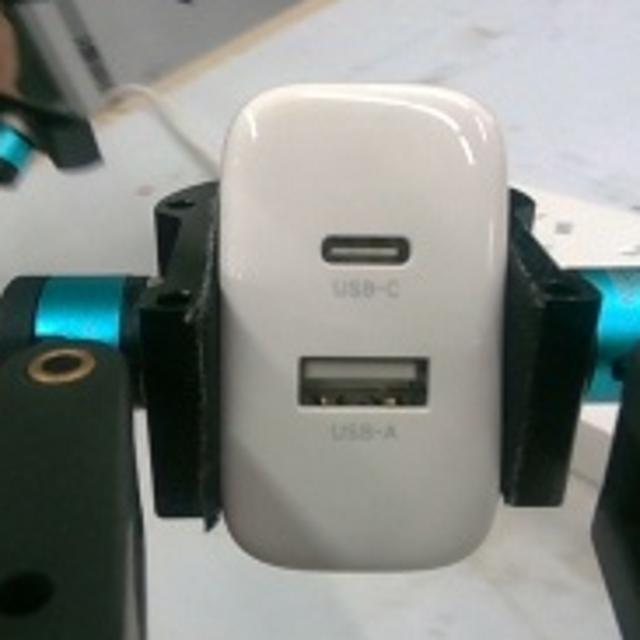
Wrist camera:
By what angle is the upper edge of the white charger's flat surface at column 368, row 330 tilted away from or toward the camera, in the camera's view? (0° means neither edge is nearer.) 8 degrees toward
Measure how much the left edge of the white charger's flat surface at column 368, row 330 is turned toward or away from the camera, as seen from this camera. 4 degrees toward
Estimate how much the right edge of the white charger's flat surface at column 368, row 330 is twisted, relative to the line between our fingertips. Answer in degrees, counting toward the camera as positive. 4
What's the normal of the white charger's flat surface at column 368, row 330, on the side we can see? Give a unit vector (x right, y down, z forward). [0.00, 0.12, -0.99]
